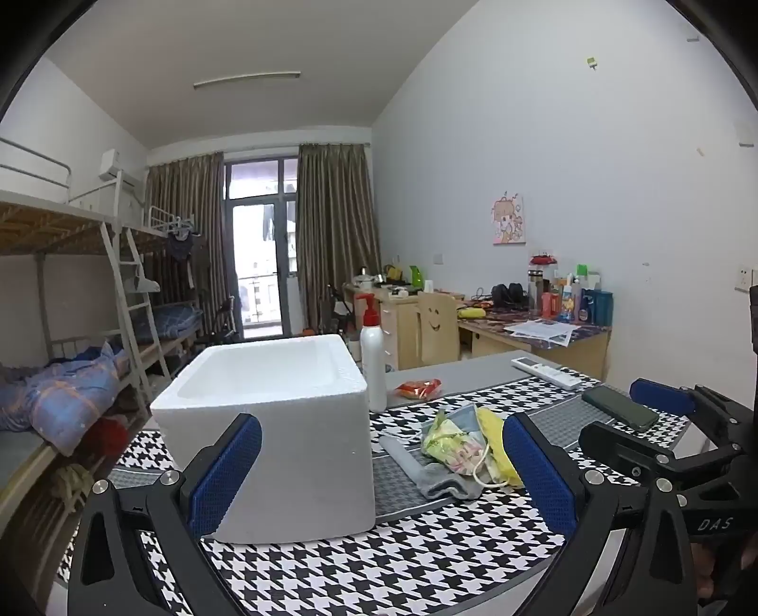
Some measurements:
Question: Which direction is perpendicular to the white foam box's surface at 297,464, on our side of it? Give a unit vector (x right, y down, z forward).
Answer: (0.26, 0.14, -0.96)

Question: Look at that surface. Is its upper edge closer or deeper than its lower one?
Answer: Closer

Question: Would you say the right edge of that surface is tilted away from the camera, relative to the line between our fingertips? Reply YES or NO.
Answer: YES

